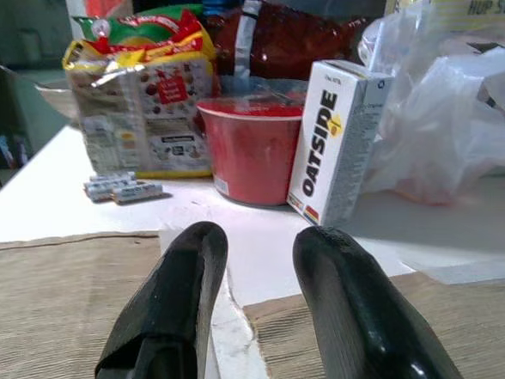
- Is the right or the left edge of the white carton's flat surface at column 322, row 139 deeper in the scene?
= left
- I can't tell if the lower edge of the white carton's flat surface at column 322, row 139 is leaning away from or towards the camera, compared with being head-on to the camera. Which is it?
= away
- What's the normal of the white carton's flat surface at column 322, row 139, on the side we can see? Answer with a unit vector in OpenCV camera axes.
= (-0.86, 0.19, -0.47)
